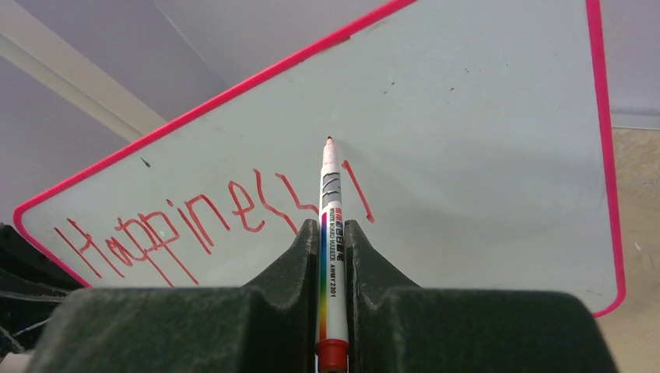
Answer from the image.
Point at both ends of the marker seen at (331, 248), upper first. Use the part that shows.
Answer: (329, 137) and (334, 372)
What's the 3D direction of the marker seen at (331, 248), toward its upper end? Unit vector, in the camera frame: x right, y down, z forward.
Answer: (-0.01, -0.55, 0.84)
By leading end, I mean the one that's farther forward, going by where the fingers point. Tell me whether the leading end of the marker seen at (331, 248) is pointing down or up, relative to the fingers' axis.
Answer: Down
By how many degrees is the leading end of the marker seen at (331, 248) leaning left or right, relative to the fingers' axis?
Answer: Left by 1 deg
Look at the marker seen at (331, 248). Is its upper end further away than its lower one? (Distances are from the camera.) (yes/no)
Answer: Yes
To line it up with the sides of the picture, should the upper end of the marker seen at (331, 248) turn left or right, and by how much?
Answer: Turn it right by 1 deg
